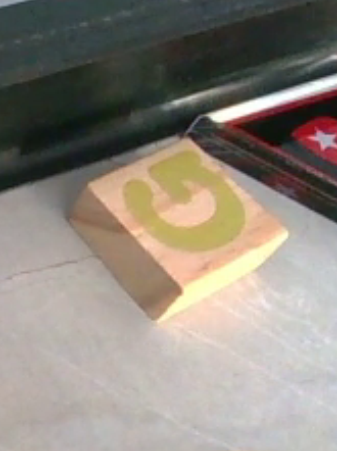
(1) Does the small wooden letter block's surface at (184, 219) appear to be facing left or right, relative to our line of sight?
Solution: Right
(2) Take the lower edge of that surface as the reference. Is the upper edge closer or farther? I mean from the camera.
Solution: Farther
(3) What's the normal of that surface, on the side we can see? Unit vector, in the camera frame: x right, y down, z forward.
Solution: x=0.40, y=-0.56, z=-0.72
